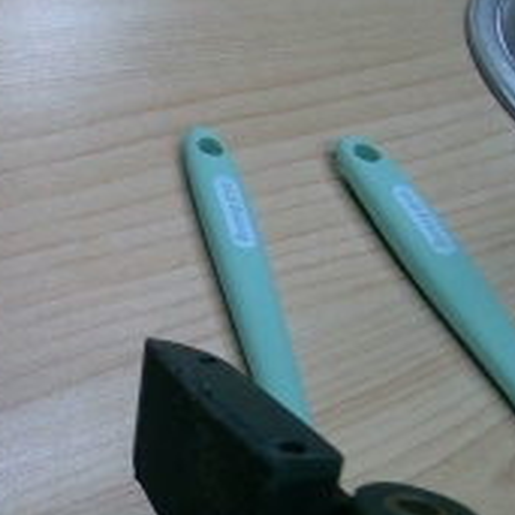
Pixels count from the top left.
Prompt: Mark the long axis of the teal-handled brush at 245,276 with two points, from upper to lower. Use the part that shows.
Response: 196,128 and 295,426

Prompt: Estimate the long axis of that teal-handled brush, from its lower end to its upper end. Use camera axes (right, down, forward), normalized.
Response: x=-0.28, y=-0.85, z=0.45

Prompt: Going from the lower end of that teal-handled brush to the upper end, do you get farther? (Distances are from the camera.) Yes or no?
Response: Yes.

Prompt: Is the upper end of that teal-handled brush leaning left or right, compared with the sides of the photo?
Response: Left.

